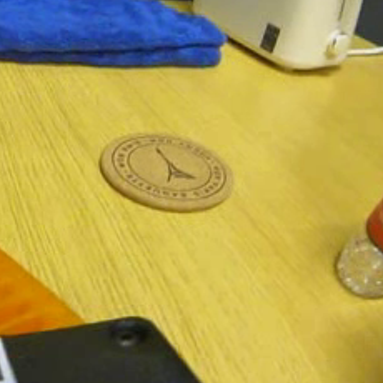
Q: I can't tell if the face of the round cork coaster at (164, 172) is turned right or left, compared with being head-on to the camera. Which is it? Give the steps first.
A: Normal (right, down, forward): x=0.25, y=-0.79, z=-0.56
Result: right
